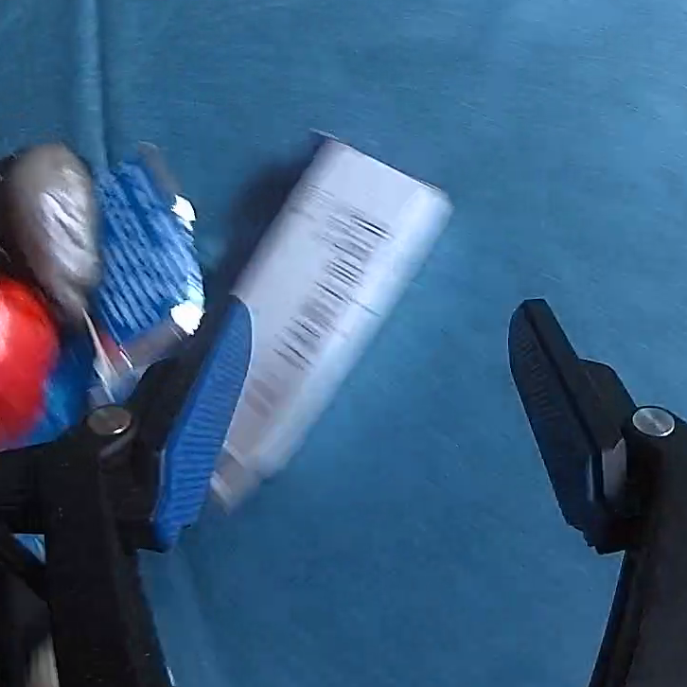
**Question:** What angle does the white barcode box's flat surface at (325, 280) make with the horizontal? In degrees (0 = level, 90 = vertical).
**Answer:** 1°

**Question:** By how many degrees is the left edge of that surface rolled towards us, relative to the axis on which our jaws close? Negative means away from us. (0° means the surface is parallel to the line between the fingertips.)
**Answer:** -19

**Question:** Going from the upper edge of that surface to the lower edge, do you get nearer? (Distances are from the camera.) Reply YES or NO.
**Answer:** YES

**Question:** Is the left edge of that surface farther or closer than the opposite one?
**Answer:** farther

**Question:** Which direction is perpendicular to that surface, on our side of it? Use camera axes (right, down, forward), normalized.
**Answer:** x=-0.37, y=-0.11, z=-0.92

